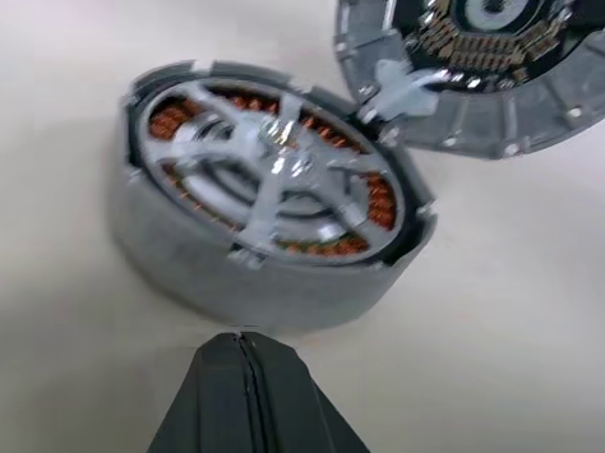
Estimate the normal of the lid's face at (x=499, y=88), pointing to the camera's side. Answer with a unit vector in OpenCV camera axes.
x=-0.30, y=0.24, z=-0.92

